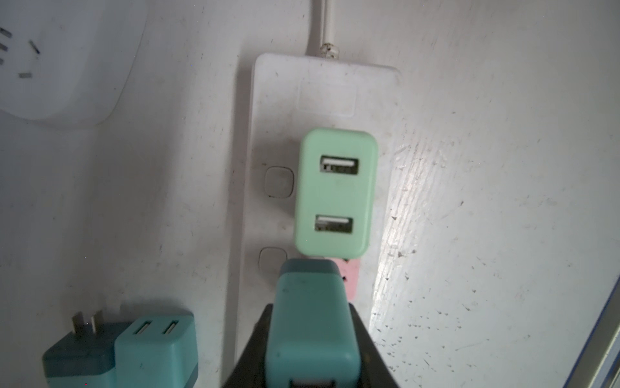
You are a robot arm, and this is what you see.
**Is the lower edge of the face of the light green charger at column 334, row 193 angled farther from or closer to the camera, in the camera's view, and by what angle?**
farther by 7°

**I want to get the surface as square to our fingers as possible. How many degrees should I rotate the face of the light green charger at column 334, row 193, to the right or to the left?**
turn it left by 1°

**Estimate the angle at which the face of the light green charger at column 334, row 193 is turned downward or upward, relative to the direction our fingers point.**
up by 21°

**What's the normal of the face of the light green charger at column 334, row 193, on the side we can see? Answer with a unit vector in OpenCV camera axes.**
x=0.03, y=0.12, z=-0.99

